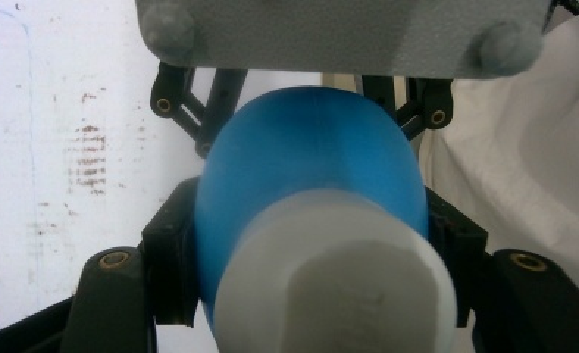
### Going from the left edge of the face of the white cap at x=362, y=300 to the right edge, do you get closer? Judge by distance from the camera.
No.

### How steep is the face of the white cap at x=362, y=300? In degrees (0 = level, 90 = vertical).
2°.

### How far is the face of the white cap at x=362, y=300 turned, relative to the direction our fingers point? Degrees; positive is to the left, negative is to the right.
-1

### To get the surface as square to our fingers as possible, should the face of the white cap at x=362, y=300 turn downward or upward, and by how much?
Turn it down by 14°.

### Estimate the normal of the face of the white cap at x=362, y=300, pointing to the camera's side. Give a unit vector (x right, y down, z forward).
x=0.09, y=0.07, z=-0.99

